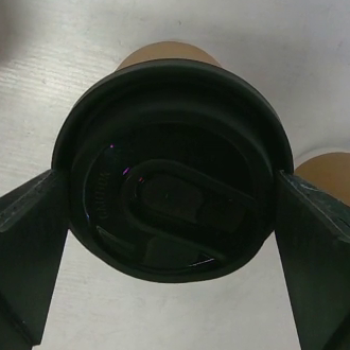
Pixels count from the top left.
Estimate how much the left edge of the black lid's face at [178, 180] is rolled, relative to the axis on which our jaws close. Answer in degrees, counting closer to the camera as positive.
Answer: 0
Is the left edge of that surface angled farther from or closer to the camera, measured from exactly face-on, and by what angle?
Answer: closer to the camera by 1 deg
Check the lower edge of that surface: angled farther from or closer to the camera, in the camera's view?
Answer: farther from the camera
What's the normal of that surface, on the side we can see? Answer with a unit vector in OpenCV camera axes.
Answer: x=0.01, y=0.51, z=-0.86
